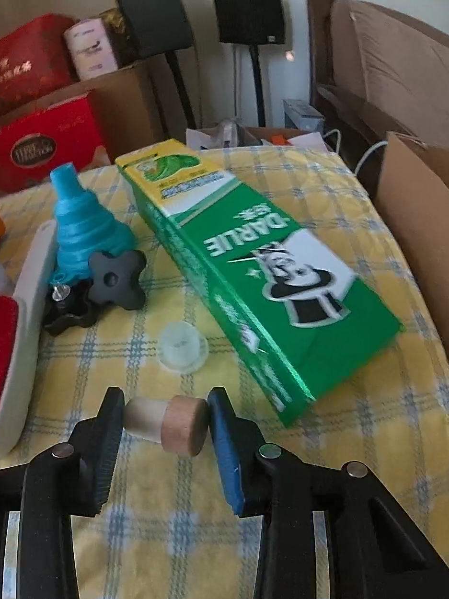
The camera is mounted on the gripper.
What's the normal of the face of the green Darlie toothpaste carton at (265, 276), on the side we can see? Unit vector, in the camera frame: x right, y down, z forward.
x=-0.05, y=-0.61, z=-0.79
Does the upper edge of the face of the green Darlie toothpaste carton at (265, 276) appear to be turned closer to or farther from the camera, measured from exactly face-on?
farther from the camera
